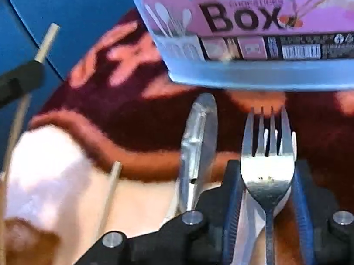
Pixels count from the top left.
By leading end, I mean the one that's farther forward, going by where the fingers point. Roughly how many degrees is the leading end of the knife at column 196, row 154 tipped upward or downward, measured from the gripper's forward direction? 33° upward.
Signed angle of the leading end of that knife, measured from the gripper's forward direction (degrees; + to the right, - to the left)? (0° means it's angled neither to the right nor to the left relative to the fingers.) 0
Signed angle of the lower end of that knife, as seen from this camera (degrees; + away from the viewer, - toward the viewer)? -31
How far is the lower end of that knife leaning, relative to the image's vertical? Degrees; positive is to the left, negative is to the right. 9
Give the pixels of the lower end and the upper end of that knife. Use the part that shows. column 187, row 214 and column 208, row 93
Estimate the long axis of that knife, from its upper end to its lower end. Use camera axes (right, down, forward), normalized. [-0.20, 0.81, -0.55]
